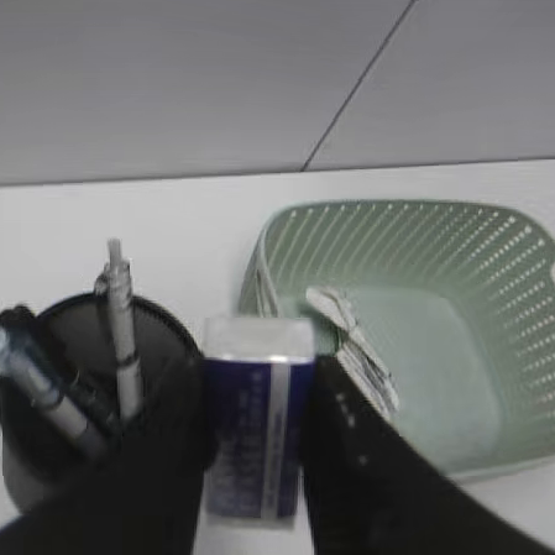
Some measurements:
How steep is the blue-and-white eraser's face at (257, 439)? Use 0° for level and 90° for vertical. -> 68 degrees
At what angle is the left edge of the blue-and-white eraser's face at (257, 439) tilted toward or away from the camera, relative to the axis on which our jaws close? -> Away by 2 degrees
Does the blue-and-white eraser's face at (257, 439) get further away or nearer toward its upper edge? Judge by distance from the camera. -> Nearer
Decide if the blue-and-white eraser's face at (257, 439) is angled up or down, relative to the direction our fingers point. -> Down
